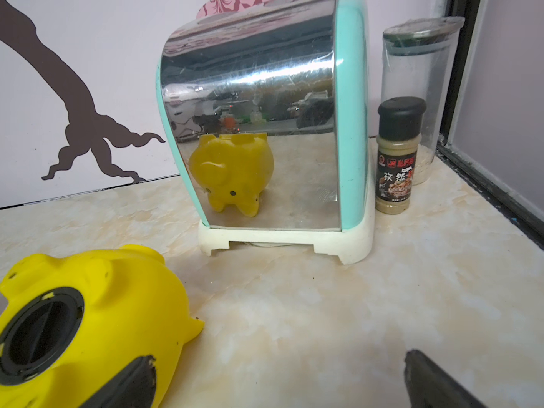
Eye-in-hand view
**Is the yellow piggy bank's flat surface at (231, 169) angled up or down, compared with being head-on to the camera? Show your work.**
Normal (right, down, forward): [-0.24, 0.54, -0.81]
Result: down

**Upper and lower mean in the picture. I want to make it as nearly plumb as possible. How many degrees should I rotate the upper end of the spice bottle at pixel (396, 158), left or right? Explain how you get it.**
Ends: upper (401, 96); lower (391, 214)
Axis, lower to upper (right, down, forward): [-0.16, -0.87, -0.46]
Up: [-0.18, -0.80, -0.57]
Result: turn it right by 2 degrees

